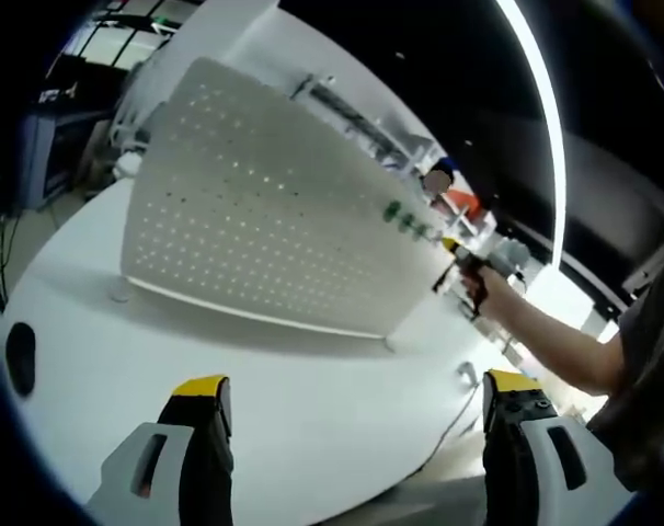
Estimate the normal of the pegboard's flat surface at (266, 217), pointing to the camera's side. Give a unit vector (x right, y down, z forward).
[0.35, 0.53, -0.77]
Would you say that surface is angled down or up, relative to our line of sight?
Down
